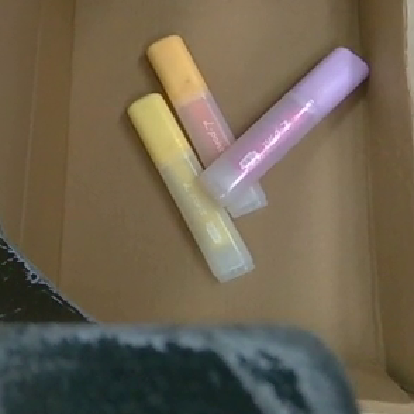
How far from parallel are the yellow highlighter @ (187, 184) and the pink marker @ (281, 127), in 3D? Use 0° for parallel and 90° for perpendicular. 73°
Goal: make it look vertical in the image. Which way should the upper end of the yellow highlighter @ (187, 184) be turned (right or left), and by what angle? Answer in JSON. {"turn": "right", "degrees": 28}
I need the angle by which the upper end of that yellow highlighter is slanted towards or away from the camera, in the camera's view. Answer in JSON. {"direction": "away", "degrees": 6}
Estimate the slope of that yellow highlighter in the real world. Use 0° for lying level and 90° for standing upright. 7°
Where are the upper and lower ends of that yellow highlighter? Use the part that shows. (141, 98) and (236, 276)
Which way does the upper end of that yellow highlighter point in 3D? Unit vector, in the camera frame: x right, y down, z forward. (-0.45, -0.89, 0.05)
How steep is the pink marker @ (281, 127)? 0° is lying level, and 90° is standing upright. 2°
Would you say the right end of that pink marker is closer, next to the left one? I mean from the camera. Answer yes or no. No
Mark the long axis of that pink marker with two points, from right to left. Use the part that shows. (358, 57) and (209, 192)
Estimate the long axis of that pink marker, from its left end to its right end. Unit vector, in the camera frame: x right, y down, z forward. (0.73, -0.68, 0.10)
